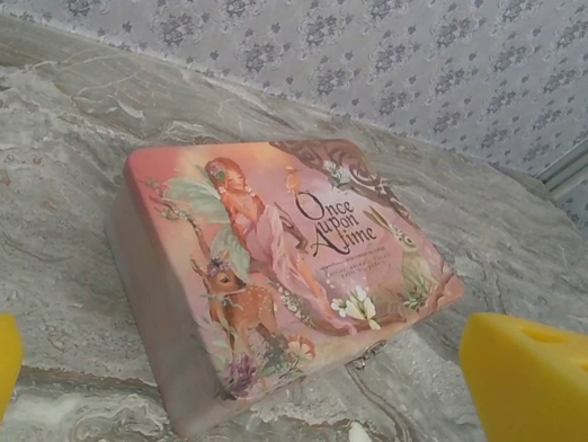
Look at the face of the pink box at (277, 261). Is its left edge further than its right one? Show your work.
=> Normal (right, down, forward): x=0.50, y=-0.57, z=-0.65
Result: No
